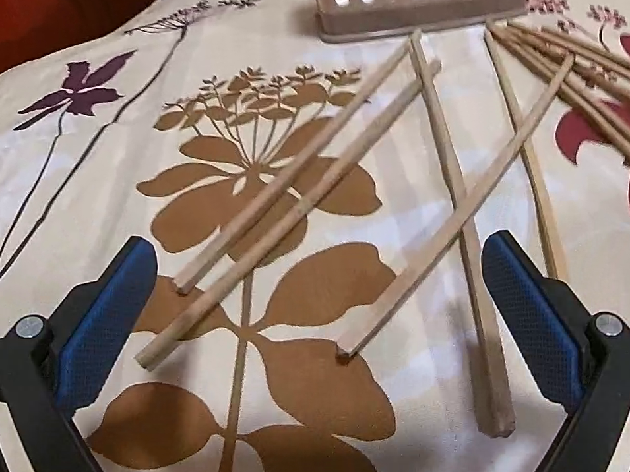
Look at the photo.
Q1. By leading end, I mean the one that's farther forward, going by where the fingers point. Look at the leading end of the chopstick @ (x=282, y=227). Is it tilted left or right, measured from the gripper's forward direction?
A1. right

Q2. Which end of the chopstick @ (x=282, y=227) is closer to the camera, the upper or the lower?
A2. the lower end

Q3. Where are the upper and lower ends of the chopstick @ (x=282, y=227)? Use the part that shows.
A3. (x=421, y=81) and (x=140, y=365)

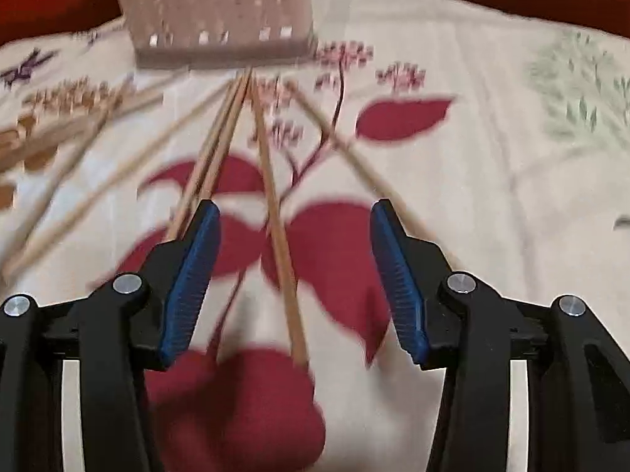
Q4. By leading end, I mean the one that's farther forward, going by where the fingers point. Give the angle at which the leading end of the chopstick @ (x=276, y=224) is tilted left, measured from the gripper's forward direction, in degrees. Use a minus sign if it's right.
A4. 10

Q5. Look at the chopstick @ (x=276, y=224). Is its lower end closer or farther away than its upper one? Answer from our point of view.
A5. closer

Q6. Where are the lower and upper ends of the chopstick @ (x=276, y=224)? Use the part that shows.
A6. (x=303, y=368) and (x=252, y=78)

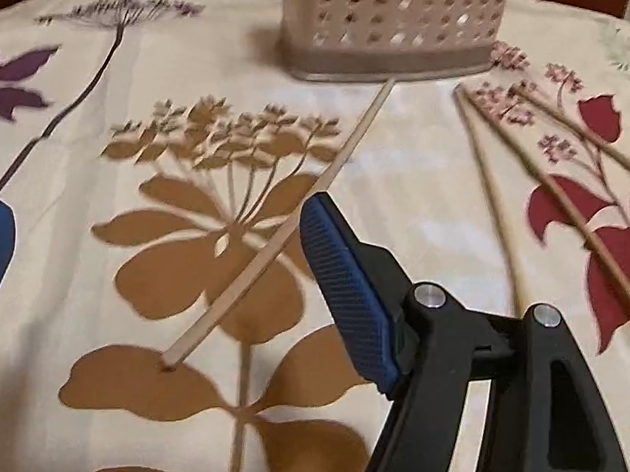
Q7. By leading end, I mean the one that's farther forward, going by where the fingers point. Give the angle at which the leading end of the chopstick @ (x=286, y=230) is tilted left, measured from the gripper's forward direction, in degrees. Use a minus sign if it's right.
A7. -45

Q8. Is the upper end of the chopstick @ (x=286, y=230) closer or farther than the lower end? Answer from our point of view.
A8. farther

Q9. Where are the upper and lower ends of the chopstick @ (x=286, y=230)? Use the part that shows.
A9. (x=393, y=79) and (x=163, y=367)

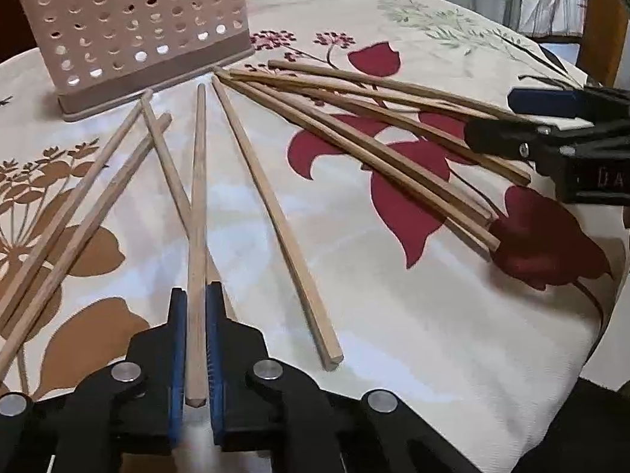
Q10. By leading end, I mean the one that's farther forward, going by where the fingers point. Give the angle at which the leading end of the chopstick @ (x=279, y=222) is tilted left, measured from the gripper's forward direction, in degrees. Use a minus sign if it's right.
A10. 8

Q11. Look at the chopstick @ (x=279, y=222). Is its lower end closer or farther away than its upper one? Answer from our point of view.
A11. closer

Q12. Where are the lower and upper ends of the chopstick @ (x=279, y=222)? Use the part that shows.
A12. (x=335, y=368) and (x=213, y=78)

